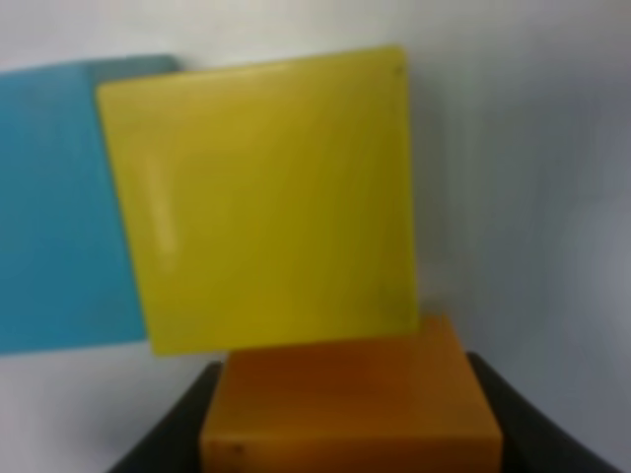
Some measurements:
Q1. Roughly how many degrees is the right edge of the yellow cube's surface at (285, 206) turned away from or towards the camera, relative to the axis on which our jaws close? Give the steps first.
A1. Normal (right, down, forward): [-0.03, 0.31, -0.95]
Line between the fingertips: [1.00, 0.01, 0.03]
Result: towards the camera by 3°

